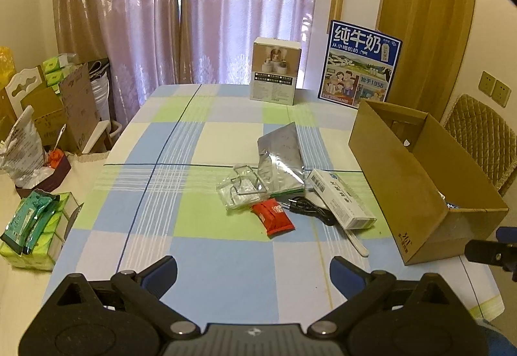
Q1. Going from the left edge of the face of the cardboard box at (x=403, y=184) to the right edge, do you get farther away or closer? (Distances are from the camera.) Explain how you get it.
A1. Normal (right, down, forward): x=-1.00, y=0.01, z=-0.05
Result: Closer

